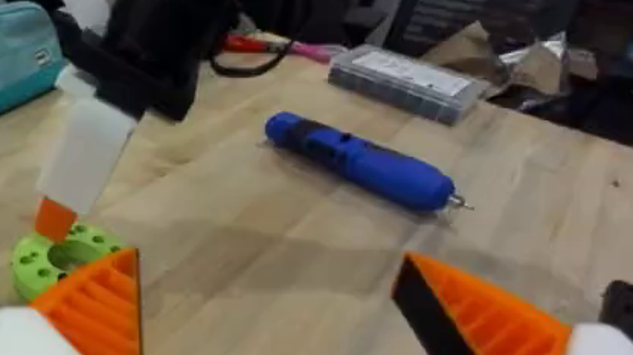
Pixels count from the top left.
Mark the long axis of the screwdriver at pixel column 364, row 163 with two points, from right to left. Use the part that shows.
column 472, row 209 and column 267, row 122
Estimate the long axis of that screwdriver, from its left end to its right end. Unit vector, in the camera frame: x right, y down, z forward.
[0.83, 0.41, -0.38]
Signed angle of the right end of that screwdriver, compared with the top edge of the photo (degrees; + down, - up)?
23
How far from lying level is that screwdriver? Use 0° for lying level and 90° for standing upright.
2 deg.
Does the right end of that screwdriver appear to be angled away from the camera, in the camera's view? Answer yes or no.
No.
